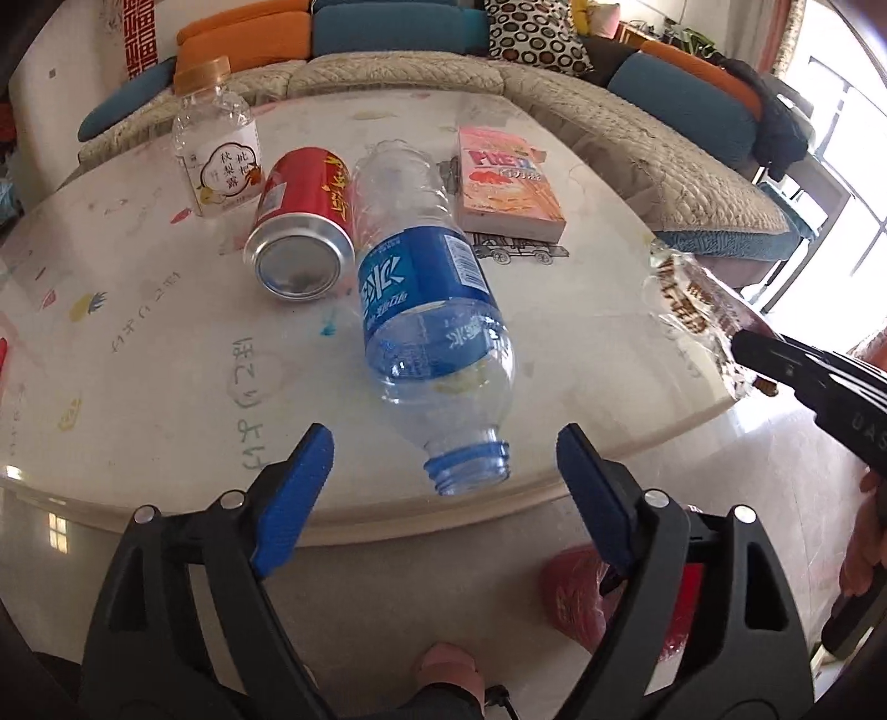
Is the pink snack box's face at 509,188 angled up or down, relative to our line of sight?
up
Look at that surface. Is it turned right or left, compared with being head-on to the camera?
right
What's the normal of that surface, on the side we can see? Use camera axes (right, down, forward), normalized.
x=0.11, y=-0.50, z=-0.86
